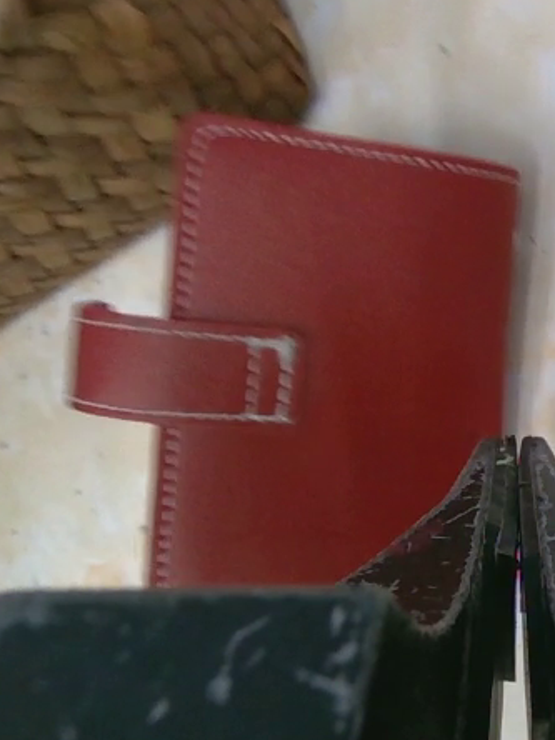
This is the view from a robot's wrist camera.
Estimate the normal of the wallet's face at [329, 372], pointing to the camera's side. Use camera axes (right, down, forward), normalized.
(0.00, 0.17, -0.99)
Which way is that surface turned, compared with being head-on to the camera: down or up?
down
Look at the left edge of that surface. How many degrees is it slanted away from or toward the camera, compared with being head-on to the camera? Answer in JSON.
{"direction": "toward", "degrees": 4}
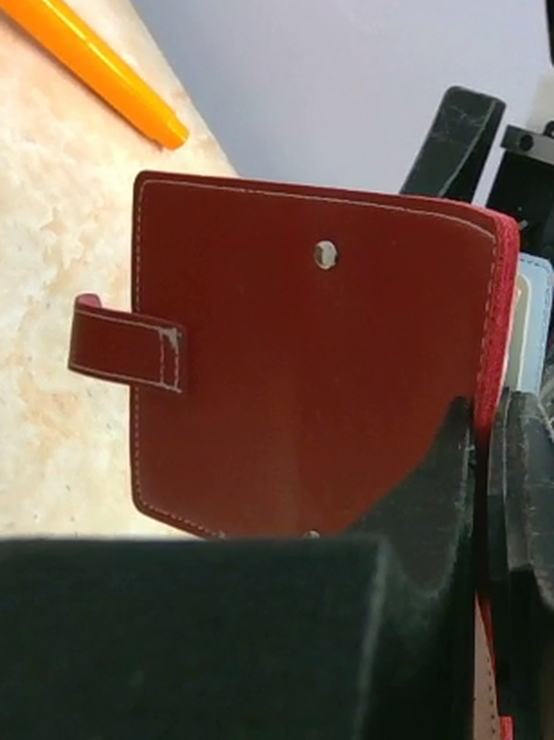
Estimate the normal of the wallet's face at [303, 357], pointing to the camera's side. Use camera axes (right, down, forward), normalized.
(-0.67, 0.17, -0.72)
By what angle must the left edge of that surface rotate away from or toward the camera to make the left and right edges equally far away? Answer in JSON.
{"turn": "toward", "degrees": 41}
